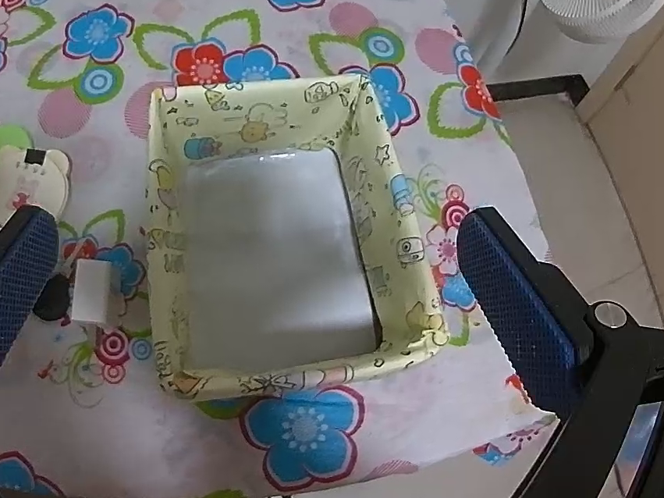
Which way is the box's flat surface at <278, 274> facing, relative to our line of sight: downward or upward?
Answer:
Up
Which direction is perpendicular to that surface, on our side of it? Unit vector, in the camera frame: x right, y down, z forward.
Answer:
x=0.18, y=-0.30, z=-0.94
